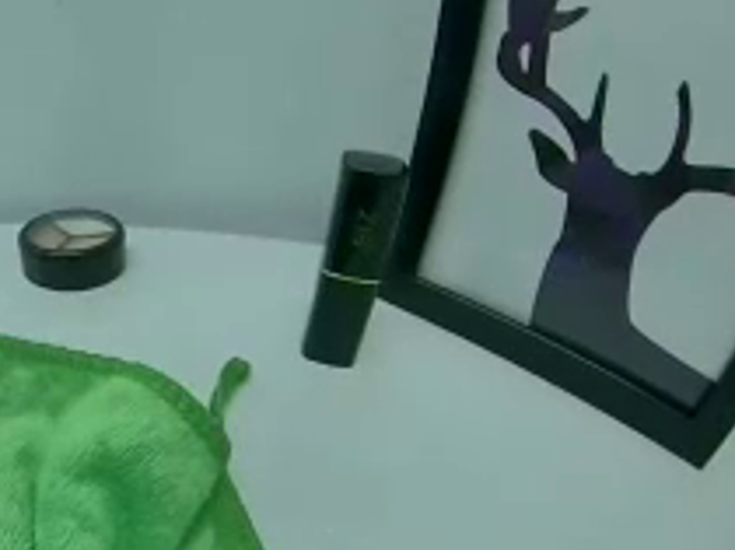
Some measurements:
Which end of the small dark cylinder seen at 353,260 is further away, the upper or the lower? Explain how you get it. Ends: lower 325,363; upper 377,153
Axis, upper to lower (right, down, forward): x=-0.24, y=0.89, z=0.38
Result: the lower end
